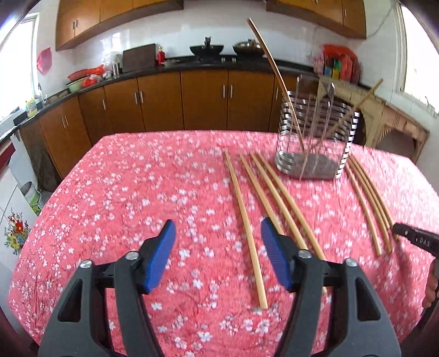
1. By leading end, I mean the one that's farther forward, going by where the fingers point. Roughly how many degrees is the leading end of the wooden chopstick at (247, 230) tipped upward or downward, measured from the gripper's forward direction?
Upward by 25°
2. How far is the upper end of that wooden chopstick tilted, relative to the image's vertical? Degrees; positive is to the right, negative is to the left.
-14
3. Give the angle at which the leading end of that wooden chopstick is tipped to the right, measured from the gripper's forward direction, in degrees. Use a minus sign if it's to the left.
-6
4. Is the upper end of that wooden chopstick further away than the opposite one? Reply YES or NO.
YES
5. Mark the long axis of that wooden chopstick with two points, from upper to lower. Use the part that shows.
(227, 150) and (265, 309)
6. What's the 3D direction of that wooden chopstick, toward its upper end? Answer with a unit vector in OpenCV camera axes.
x=-0.10, y=-0.64, z=0.76
